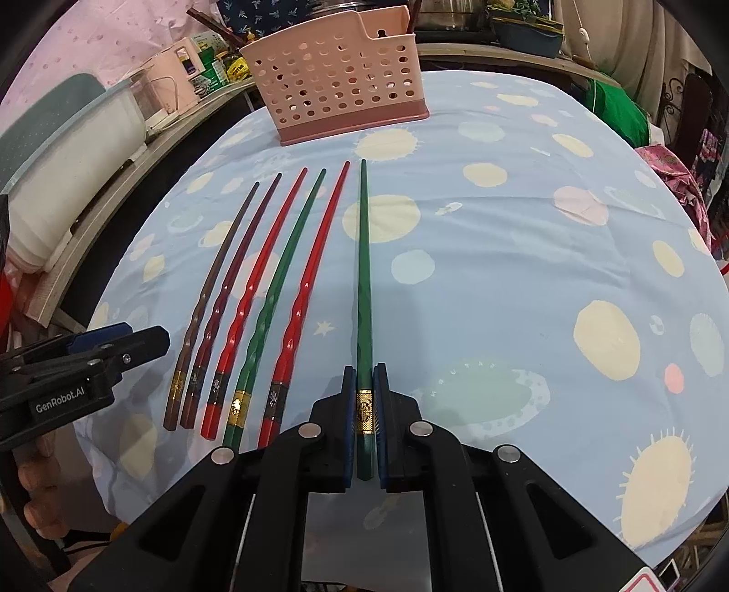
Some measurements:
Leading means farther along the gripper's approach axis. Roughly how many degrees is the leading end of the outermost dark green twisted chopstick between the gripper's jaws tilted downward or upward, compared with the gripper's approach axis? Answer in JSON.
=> {"direction": "up", "degrees": 41}
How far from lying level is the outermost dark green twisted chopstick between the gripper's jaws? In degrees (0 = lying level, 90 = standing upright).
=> 2 degrees
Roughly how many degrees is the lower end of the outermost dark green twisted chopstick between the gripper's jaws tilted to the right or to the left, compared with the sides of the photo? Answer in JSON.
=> {"direction": "none", "degrees": 0}
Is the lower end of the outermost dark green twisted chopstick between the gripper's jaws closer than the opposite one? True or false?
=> True
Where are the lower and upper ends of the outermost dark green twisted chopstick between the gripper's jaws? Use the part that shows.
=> x=366, y=480 and x=363, y=159
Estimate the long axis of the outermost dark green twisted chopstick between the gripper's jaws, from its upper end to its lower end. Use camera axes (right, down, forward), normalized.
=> [0.01, 0.80, -0.59]
